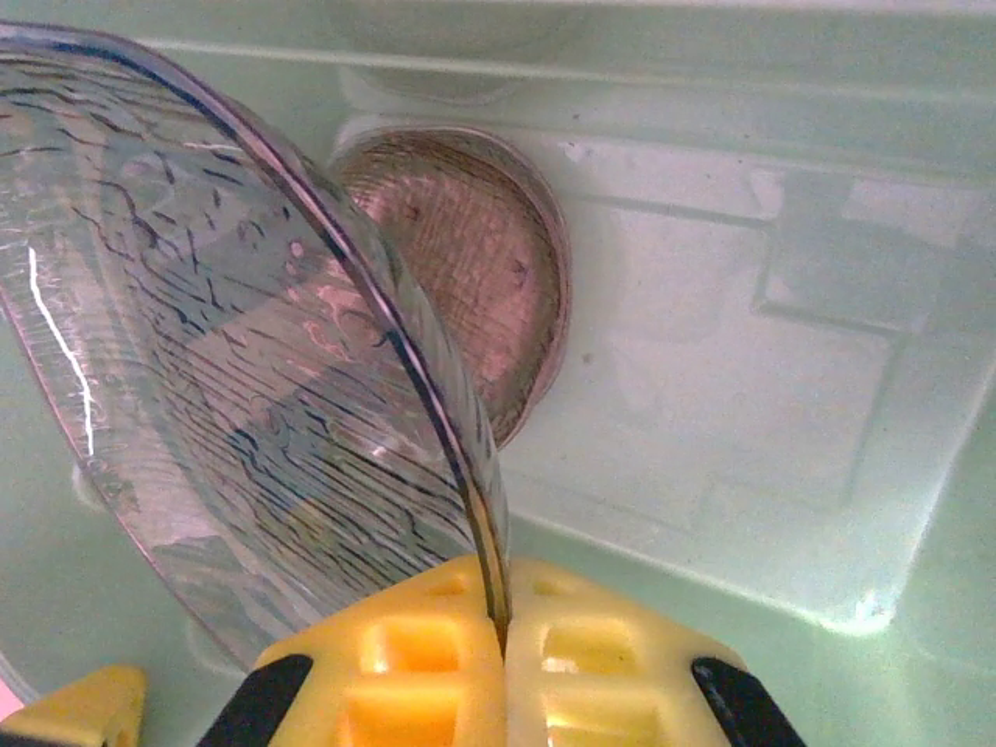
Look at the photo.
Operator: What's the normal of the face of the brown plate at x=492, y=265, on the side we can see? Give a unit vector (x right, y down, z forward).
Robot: x=-0.48, y=0.28, z=-0.83
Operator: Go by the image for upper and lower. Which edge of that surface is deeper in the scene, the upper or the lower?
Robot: The lower edge
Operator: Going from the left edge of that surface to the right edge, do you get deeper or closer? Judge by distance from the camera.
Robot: Closer
